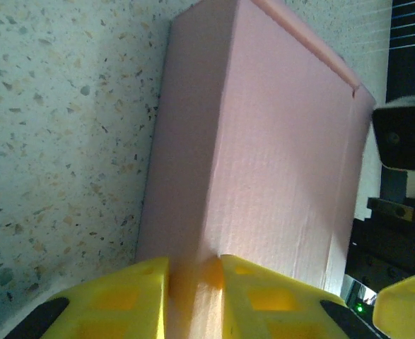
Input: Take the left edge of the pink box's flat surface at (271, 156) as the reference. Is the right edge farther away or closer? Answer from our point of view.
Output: farther away
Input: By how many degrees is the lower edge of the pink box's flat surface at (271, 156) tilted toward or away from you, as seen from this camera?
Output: away by 5°
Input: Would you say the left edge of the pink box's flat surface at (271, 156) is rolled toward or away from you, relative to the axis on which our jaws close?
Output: toward
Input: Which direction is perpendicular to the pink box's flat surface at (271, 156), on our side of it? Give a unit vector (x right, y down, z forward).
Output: [0.69, 0.08, -0.72]
